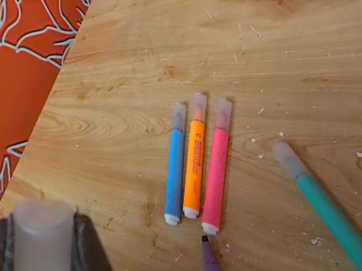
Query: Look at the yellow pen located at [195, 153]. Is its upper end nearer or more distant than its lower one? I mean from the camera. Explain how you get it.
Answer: Ends: upper [199, 93]; lower [190, 218]
Axis, lower to upper (right, down, forward): (0.13, -0.88, 0.46)
Result: More distant
